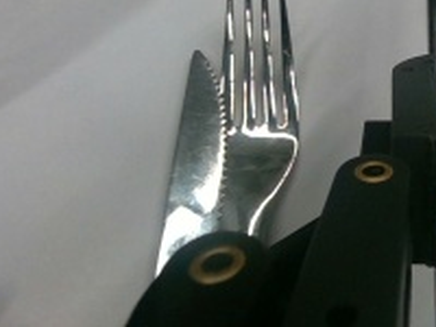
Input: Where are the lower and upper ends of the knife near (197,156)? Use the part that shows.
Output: (183,270) and (210,52)
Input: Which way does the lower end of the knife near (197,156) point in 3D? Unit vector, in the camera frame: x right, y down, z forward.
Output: [-0.06, 0.93, -0.35]
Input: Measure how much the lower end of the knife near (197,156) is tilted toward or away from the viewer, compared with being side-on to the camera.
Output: toward by 22°
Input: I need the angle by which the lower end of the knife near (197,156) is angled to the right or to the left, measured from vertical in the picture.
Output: left by 7°
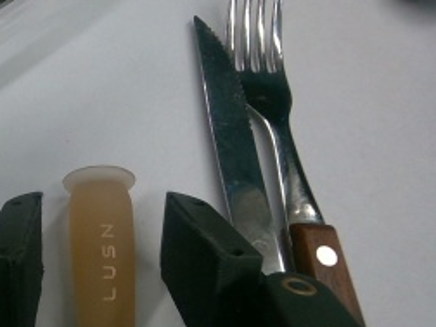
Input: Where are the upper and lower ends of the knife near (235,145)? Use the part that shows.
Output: (202,14) and (266,273)
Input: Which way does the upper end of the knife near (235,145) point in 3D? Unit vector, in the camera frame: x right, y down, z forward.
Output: [-0.19, -0.87, 0.46]
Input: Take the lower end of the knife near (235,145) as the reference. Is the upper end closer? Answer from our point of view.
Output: no
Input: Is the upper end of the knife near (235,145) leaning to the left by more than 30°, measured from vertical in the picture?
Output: no
